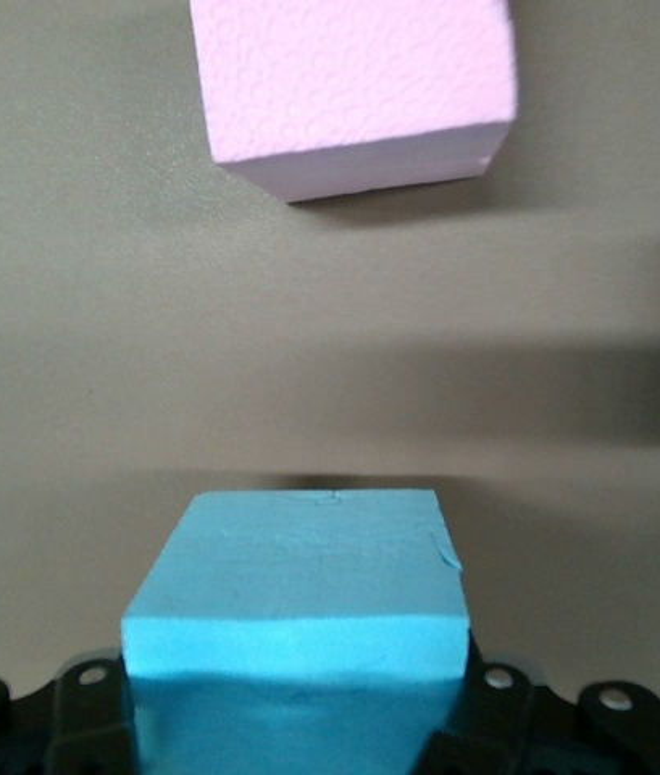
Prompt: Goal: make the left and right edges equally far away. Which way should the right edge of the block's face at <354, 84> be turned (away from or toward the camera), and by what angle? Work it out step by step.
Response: Normal (right, down, forward): [-0.15, 0.18, -0.97]
Result: Turn it 7 degrees away from the camera

